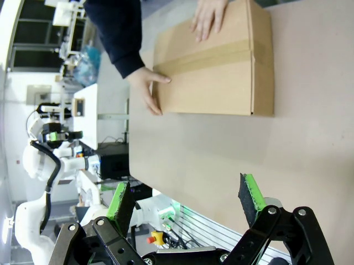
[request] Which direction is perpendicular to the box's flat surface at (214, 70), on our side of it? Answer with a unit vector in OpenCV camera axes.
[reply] x=-0.79, y=0.03, z=-0.62
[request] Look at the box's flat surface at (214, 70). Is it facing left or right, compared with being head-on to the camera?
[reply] left
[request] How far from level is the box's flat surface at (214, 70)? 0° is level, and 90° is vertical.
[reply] 0°
